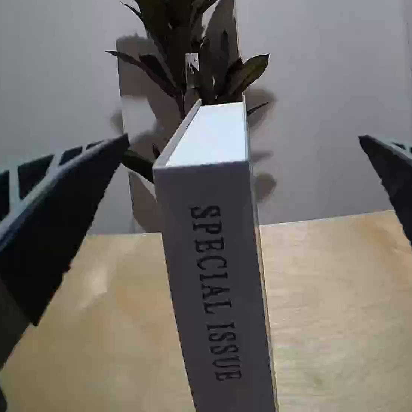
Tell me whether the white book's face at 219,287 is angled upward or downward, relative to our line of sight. downward
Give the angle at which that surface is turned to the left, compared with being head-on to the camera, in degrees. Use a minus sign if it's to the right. 6
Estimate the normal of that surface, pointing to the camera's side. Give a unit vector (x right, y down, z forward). (-0.12, 0.42, -0.90)
